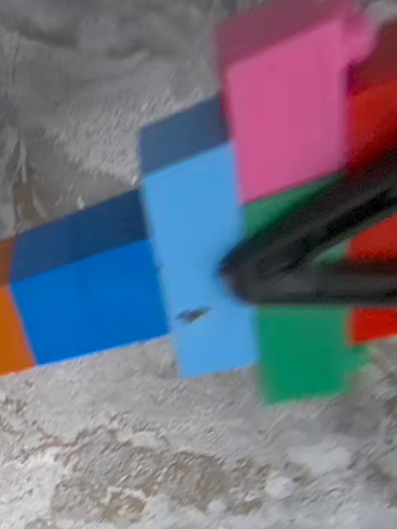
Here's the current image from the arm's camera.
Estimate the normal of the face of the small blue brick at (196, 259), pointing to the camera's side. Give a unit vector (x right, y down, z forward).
(0.19, 0.44, -0.88)
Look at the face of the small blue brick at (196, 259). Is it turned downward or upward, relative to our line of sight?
Down
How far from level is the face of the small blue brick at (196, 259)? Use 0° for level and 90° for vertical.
51 degrees
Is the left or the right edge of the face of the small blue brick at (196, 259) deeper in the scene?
Right
